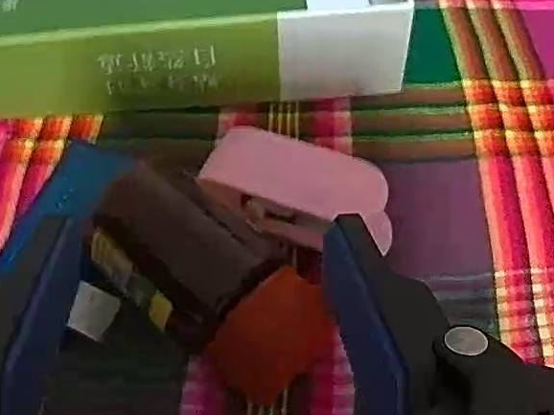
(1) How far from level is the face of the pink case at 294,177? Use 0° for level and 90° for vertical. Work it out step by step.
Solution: Normal (right, down, forward): x=-0.05, y=-0.53, z=-0.84
Up: x=-0.02, y=-0.49, z=-0.87
Result: 3°
